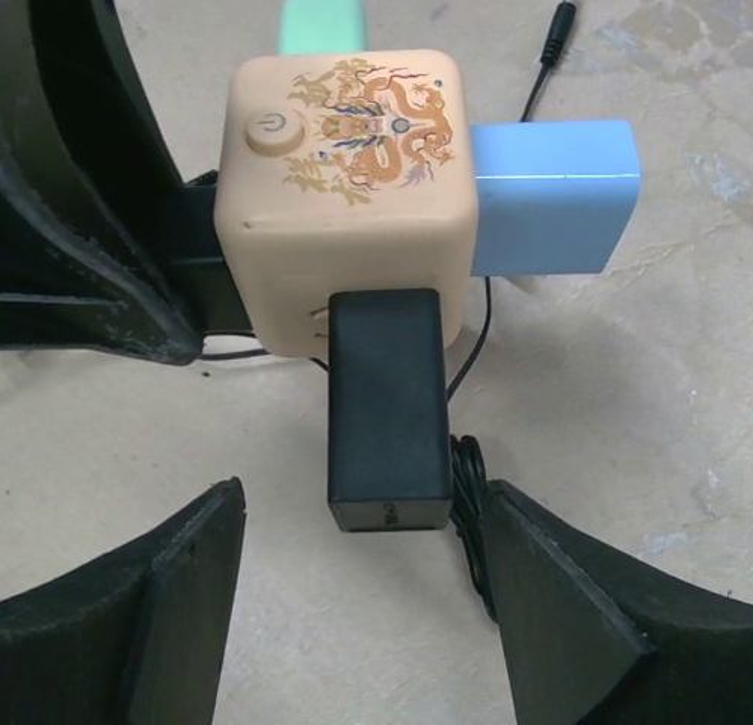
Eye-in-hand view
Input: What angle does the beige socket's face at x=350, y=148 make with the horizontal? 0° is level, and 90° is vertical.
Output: 16 deg.
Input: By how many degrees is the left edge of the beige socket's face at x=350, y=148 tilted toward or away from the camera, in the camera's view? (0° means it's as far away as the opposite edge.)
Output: Away from the camera by 4 deg.
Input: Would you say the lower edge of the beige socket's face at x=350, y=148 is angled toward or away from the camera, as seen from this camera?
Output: Toward the camera.
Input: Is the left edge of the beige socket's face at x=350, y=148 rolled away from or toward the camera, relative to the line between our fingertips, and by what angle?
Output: Away from the camera by 2 deg.
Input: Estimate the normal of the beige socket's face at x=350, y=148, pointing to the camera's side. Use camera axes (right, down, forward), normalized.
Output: [-0.02, -0.44, -0.90]
